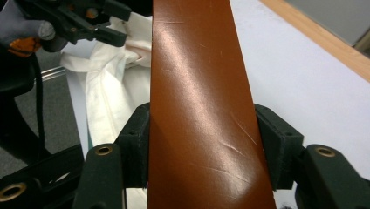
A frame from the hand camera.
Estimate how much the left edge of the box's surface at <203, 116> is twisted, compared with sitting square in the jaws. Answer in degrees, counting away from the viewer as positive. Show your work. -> Normal (right, down, forward): (0.02, -0.43, -0.90)
Line between the fingertips: (1.00, 0.01, 0.01)
Result: 0
